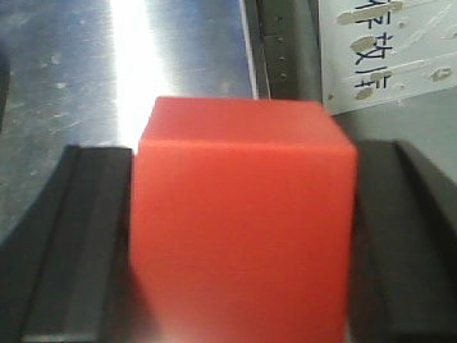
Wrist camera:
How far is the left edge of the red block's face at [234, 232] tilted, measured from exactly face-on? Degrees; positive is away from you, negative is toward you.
-5

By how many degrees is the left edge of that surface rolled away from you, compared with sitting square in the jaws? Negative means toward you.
-4

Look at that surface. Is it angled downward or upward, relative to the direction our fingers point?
Up.

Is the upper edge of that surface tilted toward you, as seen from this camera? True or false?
True.

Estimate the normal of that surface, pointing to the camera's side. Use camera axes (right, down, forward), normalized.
(0.07, 0.34, -0.94)

